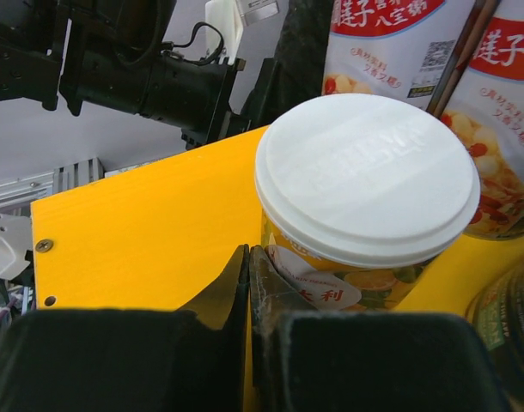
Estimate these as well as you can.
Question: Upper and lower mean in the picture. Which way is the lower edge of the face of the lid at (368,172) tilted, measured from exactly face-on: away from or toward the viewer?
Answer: Toward.

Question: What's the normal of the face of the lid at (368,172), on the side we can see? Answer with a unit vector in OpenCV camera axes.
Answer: x=-0.03, y=-0.58, z=-0.81

